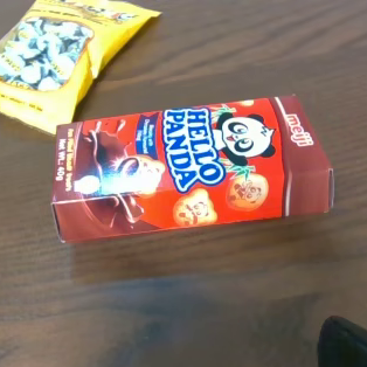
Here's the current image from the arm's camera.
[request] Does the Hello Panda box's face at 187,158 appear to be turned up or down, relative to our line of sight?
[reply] Up.
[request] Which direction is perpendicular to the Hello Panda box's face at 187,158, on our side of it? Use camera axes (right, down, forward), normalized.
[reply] (0.00, -0.61, -0.80)
